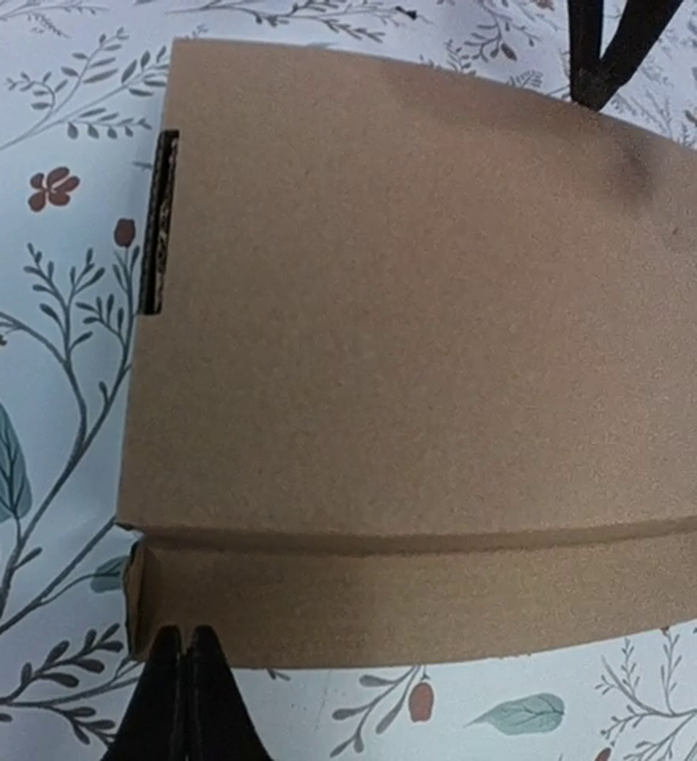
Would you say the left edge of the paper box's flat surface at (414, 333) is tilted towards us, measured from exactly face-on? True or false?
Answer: True.
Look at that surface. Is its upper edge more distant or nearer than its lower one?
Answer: More distant.
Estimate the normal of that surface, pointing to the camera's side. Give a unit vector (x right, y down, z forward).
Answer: x=0.27, y=-0.31, z=-0.91
